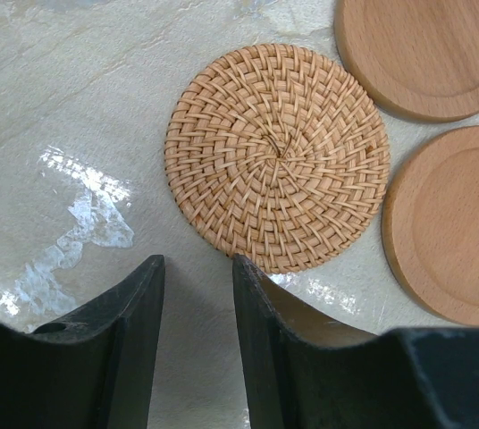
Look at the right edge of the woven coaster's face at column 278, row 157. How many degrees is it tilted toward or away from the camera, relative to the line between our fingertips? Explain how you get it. Normal (right, down, forward): (0.17, -0.04, -0.99)
Line between the fingertips: (0.99, 0.00, 0.11)
Result: 3° away
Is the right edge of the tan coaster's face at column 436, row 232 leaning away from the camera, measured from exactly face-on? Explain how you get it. Normal (right, down, forward): (0.18, -0.04, -0.98)
Result: yes
